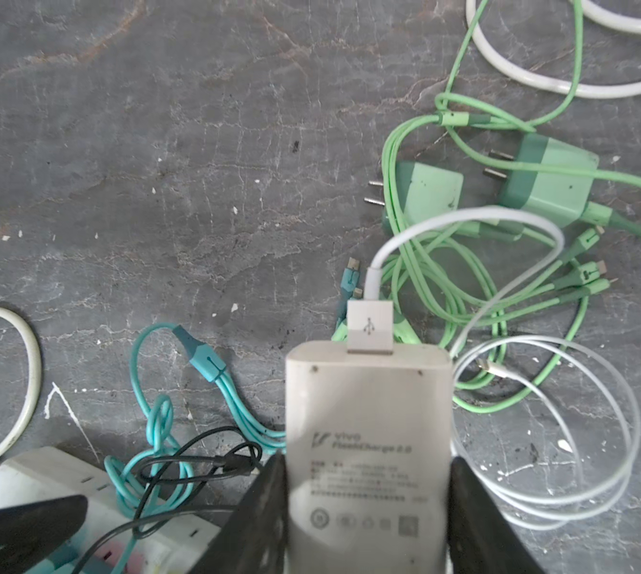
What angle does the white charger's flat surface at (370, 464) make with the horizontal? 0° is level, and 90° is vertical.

6°

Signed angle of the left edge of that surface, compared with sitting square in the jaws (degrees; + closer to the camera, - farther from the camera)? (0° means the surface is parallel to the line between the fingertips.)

-5

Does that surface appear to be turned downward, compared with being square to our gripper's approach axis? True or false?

False

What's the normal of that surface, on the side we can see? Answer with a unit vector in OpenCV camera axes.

x=-0.23, y=-0.04, z=-0.97

